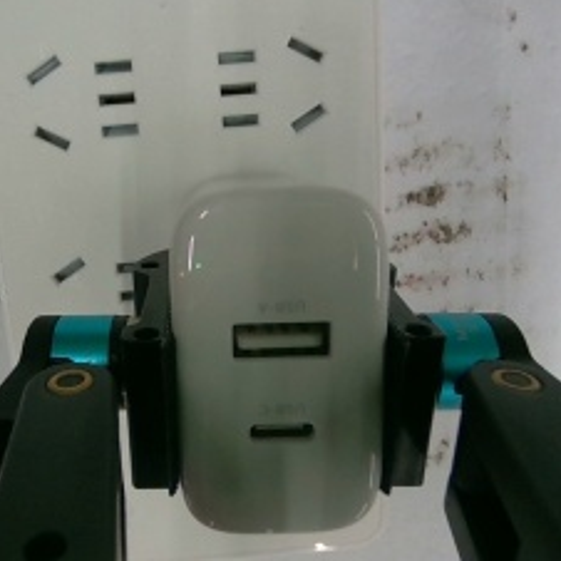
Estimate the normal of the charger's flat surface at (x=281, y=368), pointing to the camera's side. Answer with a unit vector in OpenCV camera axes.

(0.14, 0.19, -0.97)

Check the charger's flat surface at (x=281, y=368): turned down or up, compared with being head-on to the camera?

Down.

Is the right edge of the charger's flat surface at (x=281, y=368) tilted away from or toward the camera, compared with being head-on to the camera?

Away from the camera.

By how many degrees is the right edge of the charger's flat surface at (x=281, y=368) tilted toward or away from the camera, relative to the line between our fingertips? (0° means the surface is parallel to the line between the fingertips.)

Toward the camera by 1°.

